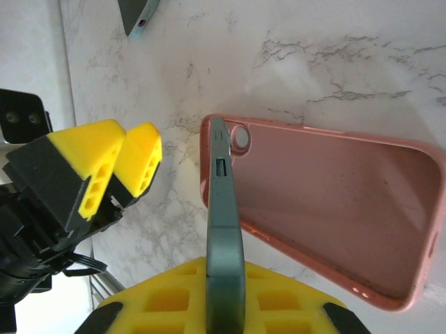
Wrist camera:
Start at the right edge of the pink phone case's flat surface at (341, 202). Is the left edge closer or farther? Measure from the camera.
Farther

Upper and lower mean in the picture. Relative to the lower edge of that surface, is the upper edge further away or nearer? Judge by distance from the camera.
Nearer

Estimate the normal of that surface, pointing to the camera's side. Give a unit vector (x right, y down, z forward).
(-0.78, 0.10, -0.62)

